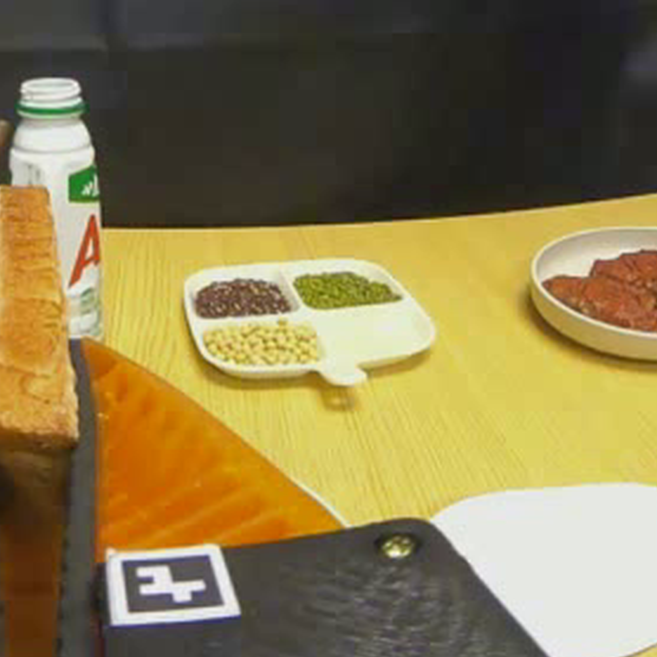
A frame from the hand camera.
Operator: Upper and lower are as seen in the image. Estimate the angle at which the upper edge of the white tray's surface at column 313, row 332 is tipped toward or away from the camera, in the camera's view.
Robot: 56° away
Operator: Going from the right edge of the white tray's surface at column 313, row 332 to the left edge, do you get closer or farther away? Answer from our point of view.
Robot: Closer
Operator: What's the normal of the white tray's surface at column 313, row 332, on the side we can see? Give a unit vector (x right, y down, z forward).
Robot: x=0.12, y=-0.83, z=-0.55
